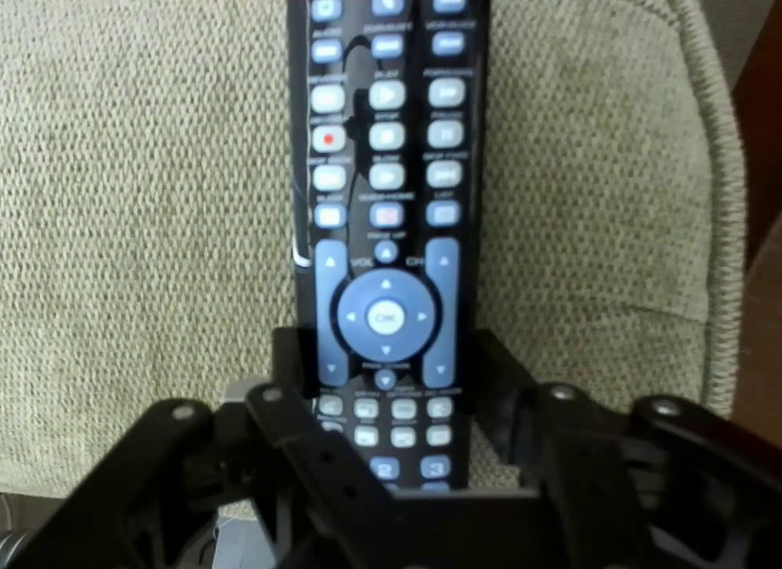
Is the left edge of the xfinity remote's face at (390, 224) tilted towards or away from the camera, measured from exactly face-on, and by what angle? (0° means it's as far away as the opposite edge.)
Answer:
5 degrees towards.
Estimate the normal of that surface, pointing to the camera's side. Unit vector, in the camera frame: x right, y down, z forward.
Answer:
(0.09, 0.20, -0.98)
